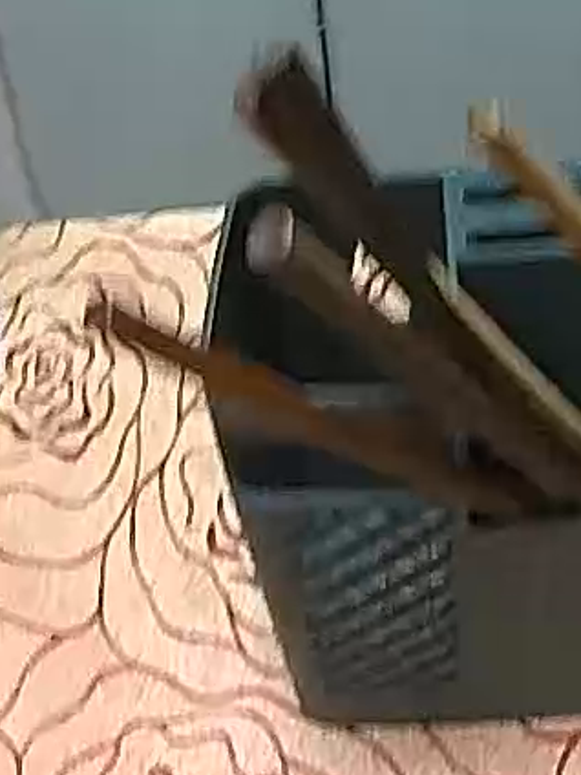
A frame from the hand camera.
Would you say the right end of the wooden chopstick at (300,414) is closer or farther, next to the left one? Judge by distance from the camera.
Farther
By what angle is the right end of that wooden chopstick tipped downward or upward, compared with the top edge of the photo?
Downward by 26 degrees
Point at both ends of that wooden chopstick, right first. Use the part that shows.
(517,510) and (89,304)
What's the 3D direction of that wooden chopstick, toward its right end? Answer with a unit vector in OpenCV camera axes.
[0.61, 0.32, 0.72]
